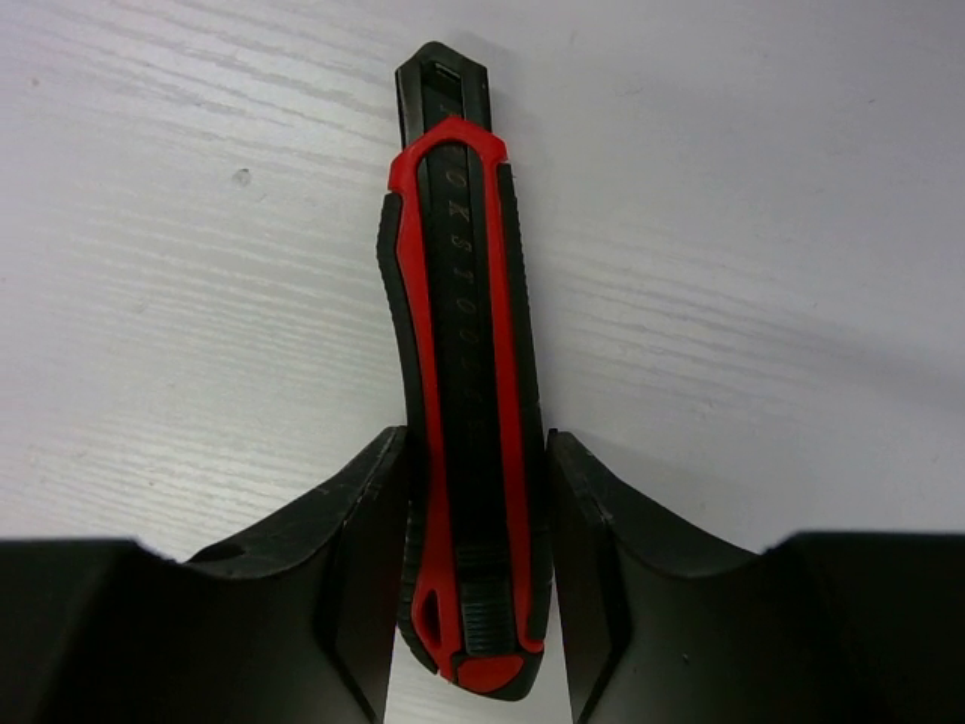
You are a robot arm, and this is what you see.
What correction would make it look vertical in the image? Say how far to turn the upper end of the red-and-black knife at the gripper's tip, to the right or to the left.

turn it to the right by 5°

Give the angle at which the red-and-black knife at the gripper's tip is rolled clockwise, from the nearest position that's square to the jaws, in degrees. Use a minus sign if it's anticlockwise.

-5

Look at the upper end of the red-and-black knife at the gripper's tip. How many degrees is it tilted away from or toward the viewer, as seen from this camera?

toward the viewer by 8°

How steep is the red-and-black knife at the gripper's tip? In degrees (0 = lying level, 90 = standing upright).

6°

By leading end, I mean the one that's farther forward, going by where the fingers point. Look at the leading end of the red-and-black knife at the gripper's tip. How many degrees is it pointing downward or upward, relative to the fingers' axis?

upward by 46°

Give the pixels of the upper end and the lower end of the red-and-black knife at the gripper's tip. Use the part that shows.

(438, 42) and (491, 703)

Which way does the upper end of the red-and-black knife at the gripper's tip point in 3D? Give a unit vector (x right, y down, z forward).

(-0.08, -0.99, -0.09)

